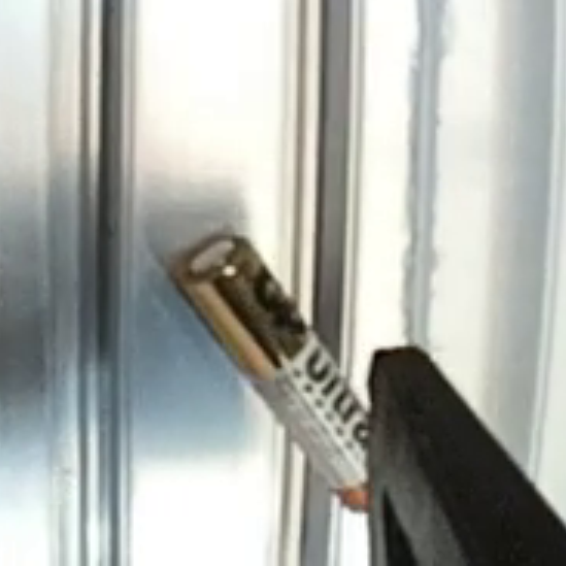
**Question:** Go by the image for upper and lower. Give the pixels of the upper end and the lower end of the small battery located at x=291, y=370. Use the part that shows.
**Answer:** x=205, y=241 and x=379, y=498

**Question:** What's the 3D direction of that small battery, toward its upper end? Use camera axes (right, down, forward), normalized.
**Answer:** [-0.51, -0.80, -0.32]

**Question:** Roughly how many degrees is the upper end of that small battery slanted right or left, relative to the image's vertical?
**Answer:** left by 34°

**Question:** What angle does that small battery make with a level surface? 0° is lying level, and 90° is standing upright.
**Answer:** 4°

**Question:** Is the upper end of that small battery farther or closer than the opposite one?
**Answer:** closer

